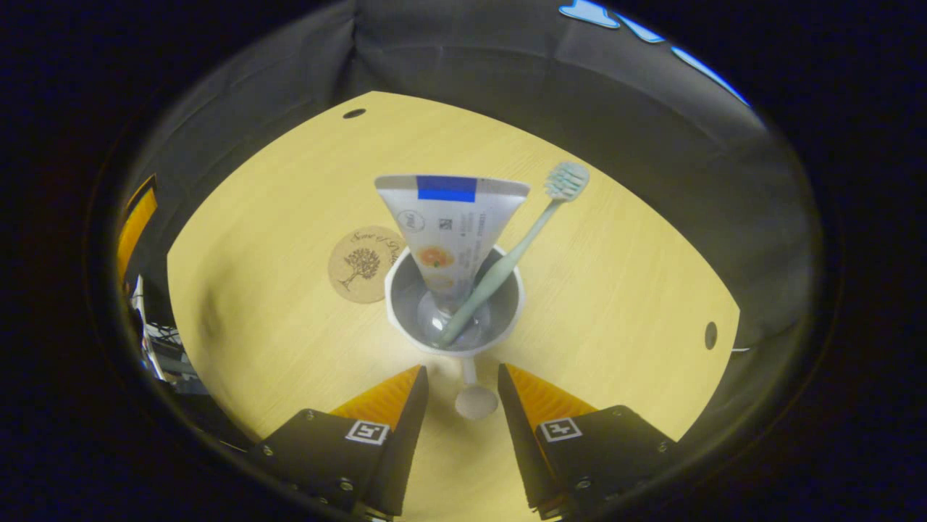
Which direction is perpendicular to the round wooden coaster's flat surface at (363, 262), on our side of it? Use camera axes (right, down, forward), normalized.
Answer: x=0.02, y=-0.38, z=-0.92
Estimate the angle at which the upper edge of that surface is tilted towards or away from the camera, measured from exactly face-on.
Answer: 24° away
